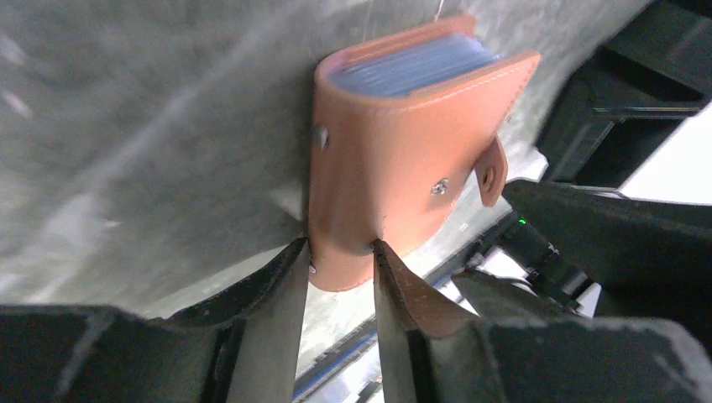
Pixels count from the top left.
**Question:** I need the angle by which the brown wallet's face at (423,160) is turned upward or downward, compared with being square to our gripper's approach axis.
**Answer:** downward by 5°

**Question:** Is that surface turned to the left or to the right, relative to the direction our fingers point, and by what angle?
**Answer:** to the right by 33°

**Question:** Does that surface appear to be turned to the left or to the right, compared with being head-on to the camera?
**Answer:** to the right

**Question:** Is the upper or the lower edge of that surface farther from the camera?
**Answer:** the lower edge

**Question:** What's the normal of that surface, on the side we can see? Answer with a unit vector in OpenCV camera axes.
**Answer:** x=0.54, y=0.70, z=-0.47

